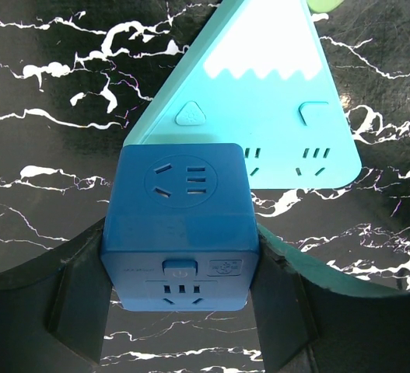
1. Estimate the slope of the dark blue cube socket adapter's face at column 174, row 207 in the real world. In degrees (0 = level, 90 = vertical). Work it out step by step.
Normal (right, down, forward): [0.03, -0.60, -0.80]
Up: [0.09, 0.50, -0.86]
Result: 67°
